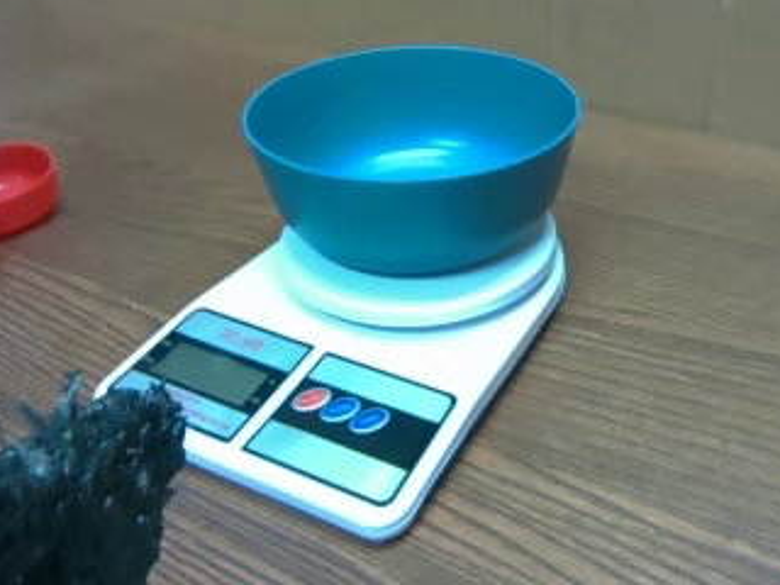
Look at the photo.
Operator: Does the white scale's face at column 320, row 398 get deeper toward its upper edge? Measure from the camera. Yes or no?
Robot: Yes.
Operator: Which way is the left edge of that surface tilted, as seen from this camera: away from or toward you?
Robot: Away.
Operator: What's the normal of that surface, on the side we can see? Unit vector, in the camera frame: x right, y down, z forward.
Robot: (-0.11, -0.75, -0.65)
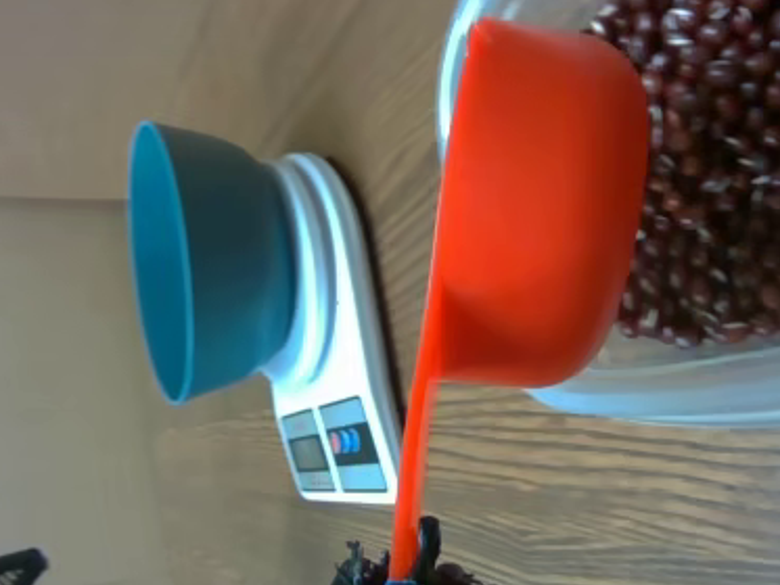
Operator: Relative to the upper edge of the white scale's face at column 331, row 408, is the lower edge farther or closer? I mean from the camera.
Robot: Farther.
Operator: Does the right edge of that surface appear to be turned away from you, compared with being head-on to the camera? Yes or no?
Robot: No.
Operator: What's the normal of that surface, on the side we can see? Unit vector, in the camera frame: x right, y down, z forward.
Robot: (-0.85, 0.15, -0.51)
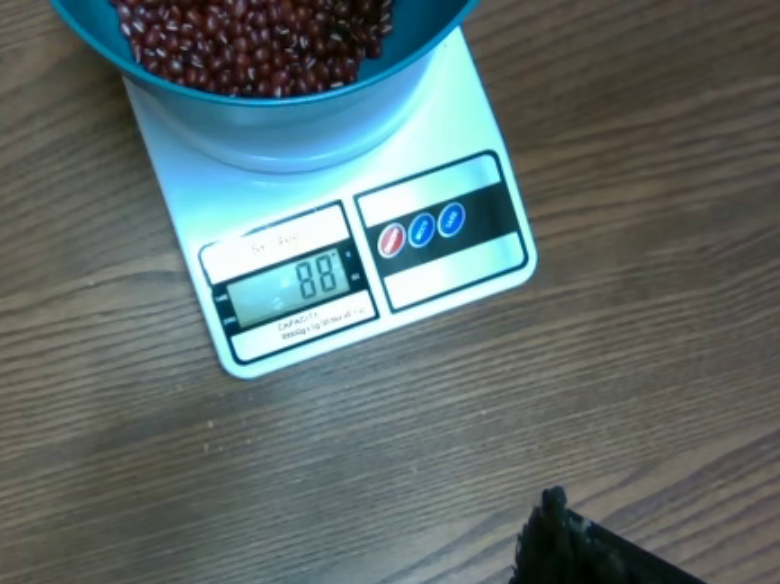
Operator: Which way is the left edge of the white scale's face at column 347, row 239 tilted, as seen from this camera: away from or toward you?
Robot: Toward.
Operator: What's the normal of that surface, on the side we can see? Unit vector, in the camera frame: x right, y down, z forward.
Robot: (0.26, -0.01, -0.97)
